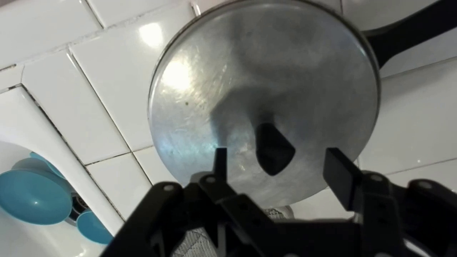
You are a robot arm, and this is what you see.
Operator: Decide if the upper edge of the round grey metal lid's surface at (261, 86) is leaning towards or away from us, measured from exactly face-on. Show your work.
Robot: Normal (right, down, forward): [-0.02, 0.48, -0.87]
Result: towards us
